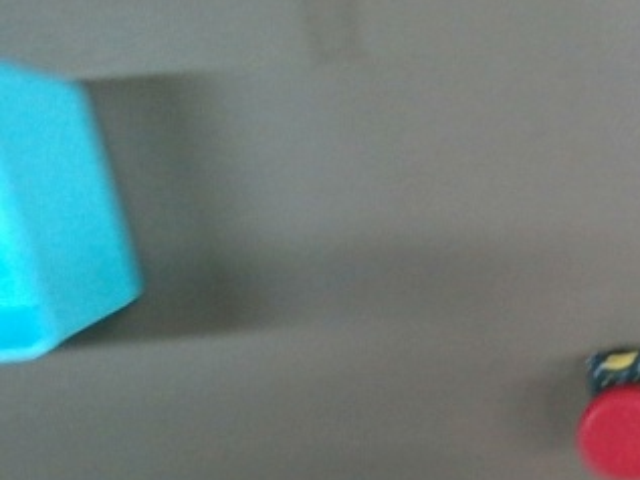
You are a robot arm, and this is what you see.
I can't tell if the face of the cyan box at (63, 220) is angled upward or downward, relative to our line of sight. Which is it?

up

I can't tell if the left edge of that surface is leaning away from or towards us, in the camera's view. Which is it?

towards

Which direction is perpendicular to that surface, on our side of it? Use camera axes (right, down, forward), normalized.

(0.95, -0.13, -0.28)

